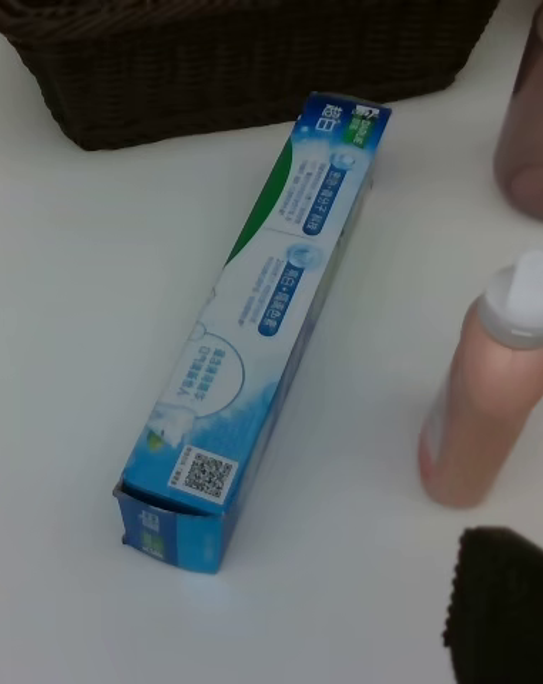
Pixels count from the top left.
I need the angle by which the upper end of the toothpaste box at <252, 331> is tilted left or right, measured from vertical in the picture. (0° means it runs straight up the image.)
right by 24 degrees
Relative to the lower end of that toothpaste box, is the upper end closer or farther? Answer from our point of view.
farther
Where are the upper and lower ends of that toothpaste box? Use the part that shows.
<356, 96> and <153, 556>
